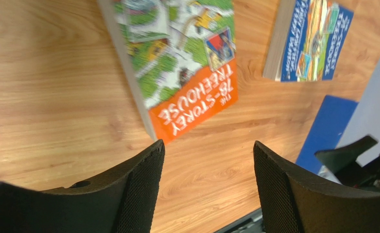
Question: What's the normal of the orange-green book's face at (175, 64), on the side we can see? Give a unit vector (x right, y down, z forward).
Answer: (0.60, 0.36, -0.71)

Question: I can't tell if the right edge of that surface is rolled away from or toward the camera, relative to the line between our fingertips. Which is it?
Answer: Away from the camera

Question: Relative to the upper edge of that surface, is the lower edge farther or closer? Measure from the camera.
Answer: Farther

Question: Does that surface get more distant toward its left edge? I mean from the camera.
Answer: No

